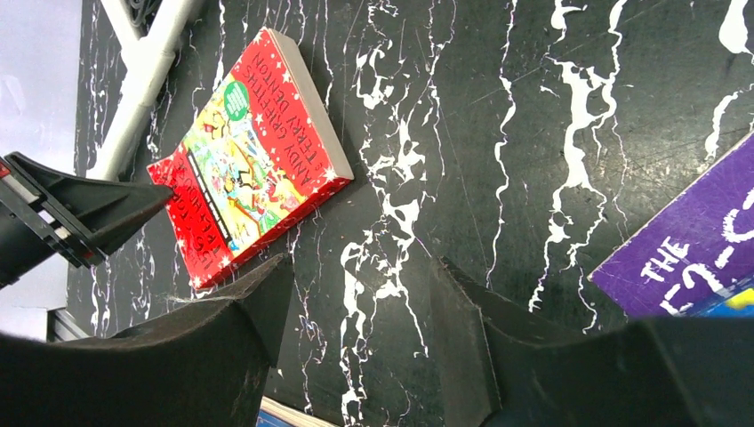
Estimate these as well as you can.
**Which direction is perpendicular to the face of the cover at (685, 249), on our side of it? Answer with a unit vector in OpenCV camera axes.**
[-0.64, -0.01, -0.77]

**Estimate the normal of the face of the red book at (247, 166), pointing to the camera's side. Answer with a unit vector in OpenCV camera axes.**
[-0.57, 0.03, -0.82]

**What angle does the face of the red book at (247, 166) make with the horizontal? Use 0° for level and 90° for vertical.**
2 deg.

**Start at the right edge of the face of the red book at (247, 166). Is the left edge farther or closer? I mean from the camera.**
Farther.

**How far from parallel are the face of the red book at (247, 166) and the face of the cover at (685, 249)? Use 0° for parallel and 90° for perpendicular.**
5 deg.

